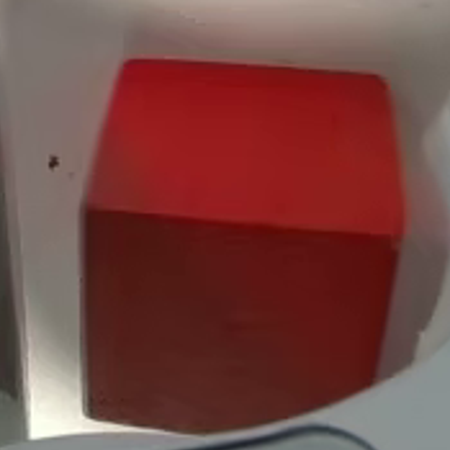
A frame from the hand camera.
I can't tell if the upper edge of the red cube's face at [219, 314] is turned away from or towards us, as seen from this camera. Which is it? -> towards us
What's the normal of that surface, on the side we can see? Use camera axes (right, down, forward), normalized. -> x=-0.07, y=0.52, z=-0.85
